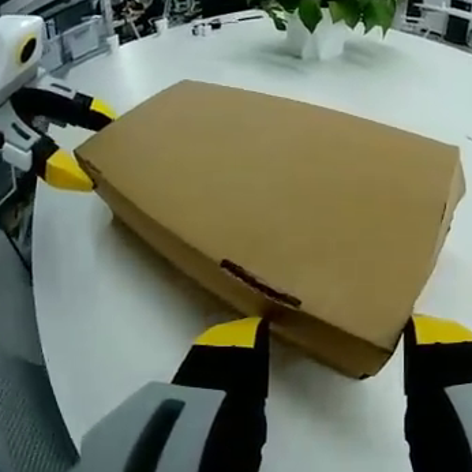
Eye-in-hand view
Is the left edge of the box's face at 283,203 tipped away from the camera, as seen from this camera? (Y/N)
Y
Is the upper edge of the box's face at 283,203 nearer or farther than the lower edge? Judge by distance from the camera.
farther
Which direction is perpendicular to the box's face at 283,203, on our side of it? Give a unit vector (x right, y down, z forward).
(-0.23, -0.60, -0.76)
